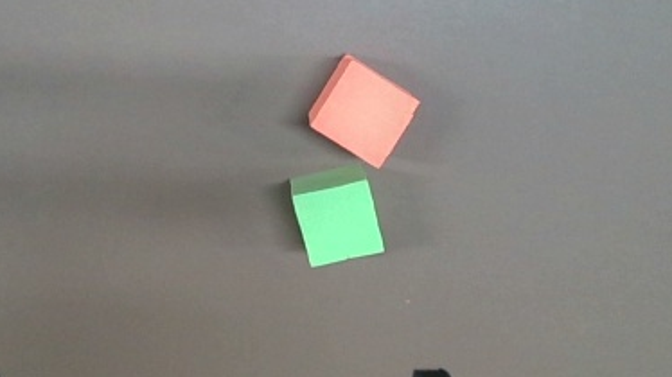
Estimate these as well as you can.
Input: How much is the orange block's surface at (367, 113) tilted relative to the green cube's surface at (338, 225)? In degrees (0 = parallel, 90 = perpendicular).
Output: 2°.
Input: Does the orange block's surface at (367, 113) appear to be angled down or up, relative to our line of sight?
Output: Down.
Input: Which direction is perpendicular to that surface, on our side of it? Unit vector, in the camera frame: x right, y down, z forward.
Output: [0.06, 0.25, -0.97]
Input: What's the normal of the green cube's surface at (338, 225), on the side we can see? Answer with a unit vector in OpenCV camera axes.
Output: [0.04, 0.26, -0.96]
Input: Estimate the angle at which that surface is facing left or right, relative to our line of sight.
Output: Right by 3°.
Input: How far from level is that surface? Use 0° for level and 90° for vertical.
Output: 0°.
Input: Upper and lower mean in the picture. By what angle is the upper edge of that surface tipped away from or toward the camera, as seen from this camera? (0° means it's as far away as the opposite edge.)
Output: Toward by 18°.
